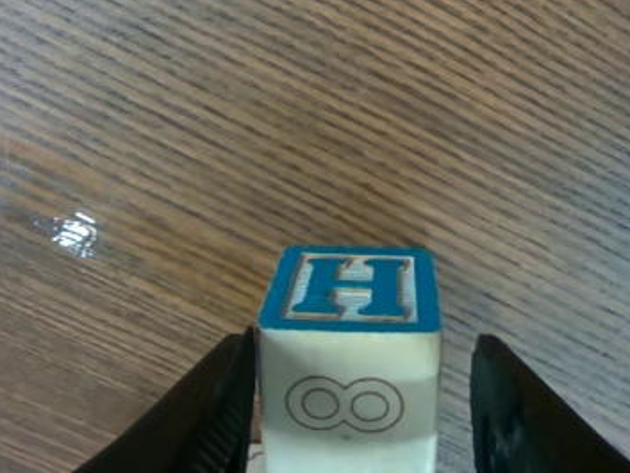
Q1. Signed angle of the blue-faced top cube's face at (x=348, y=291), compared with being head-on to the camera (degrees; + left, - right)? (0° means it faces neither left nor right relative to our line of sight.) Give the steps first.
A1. Normal (right, down, forward): x=-0.02, y=-0.91, z=-0.41
Result: 0

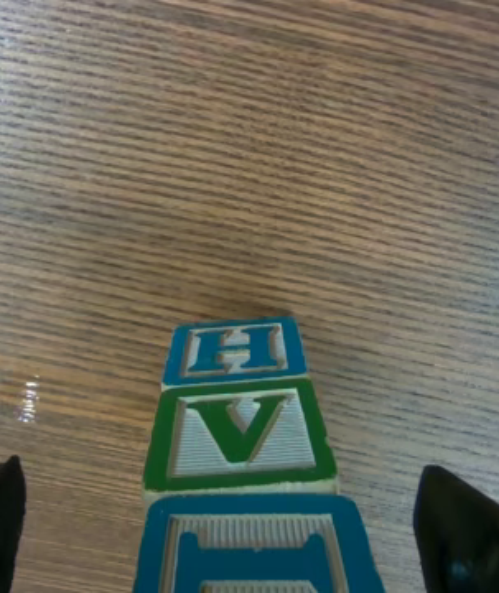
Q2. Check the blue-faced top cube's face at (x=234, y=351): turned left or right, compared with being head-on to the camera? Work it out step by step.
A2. Normal (right, down, forward): x=-0.12, y=-0.91, z=-0.38
Result: left

